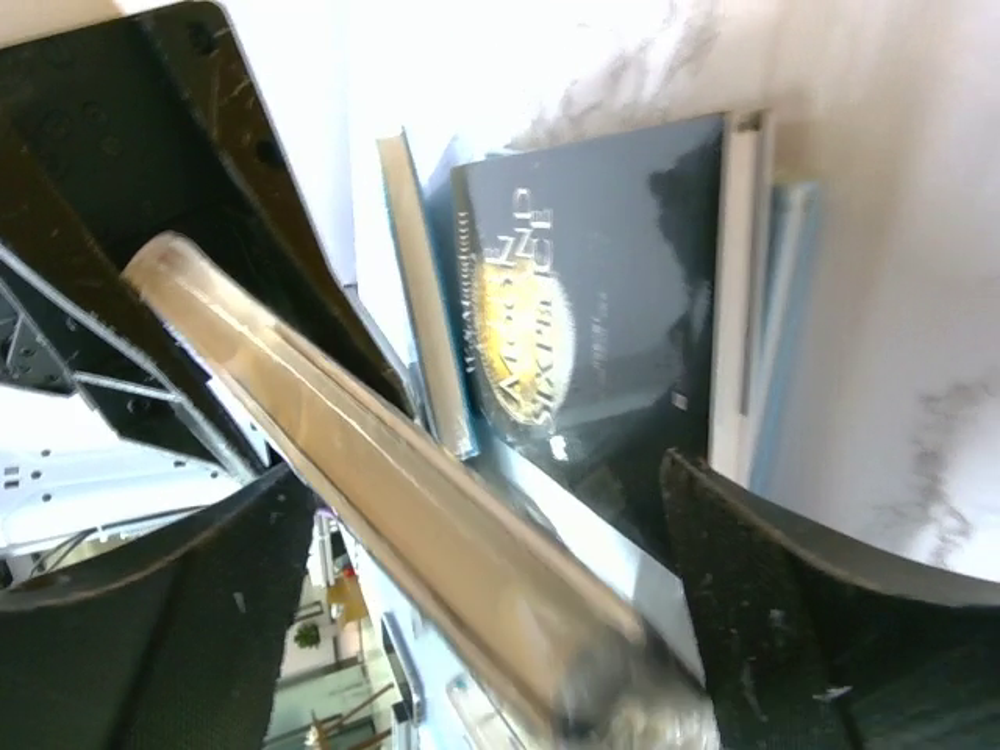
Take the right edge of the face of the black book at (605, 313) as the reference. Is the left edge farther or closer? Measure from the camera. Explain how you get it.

Normal (right, down, forward): (-0.91, 0.15, -0.39)
Result: Farther.

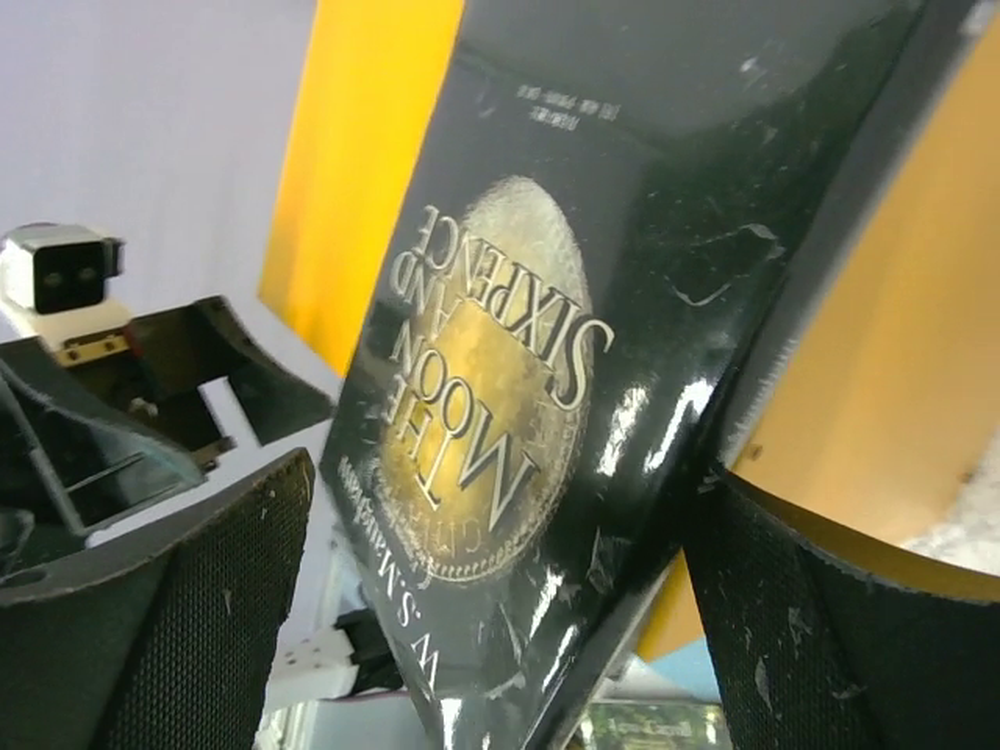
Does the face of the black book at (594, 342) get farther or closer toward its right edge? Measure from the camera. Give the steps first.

Normal (right, down, forward): (-0.74, -0.08, -0.67)
Result: Closer.

